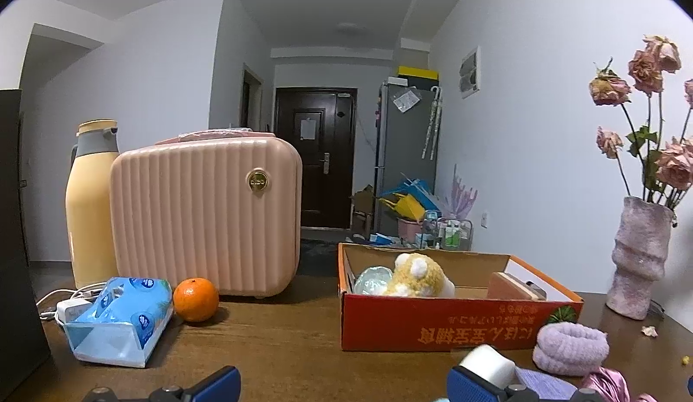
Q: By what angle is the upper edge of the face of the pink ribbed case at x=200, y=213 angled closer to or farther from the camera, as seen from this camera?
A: closer by 9°
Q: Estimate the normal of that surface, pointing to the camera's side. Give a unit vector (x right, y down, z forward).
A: x=0.04, y=0.10, z=-0.99
